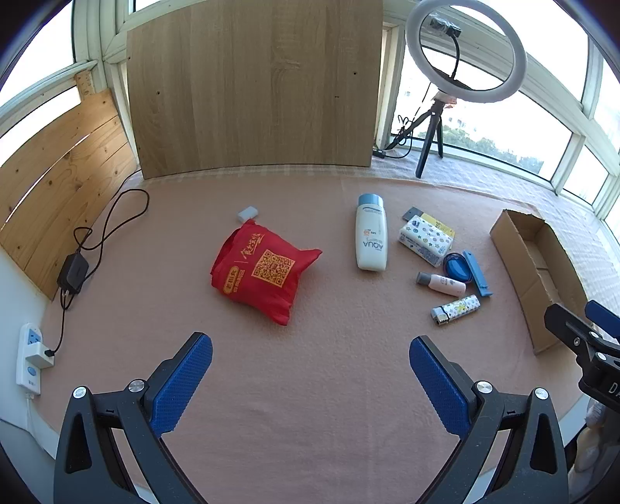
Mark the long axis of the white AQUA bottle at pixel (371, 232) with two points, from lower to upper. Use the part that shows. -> (371, 272) and (370, 193)
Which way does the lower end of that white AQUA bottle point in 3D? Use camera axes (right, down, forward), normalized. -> [-0.16, 0.80, -0.58]
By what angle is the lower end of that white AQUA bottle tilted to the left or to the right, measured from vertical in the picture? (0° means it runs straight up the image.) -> 0 deg
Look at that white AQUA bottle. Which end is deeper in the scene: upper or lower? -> upper
